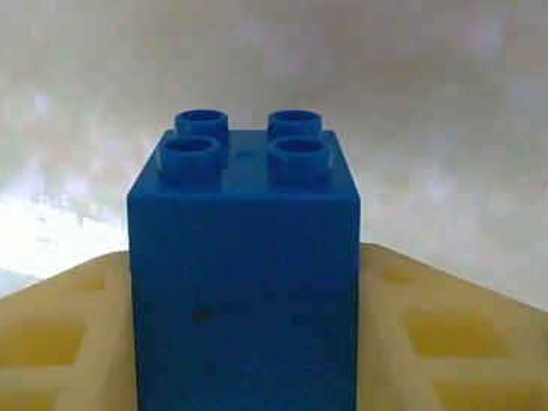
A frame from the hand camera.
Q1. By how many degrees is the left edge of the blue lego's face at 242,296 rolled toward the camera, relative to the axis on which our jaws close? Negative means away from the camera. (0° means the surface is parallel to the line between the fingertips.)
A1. -1

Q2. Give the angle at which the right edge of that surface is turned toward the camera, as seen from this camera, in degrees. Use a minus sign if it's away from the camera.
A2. 0

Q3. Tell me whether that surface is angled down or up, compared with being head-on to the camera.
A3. down

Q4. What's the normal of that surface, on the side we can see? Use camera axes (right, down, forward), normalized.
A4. [0.05, 0.38, -0.92]

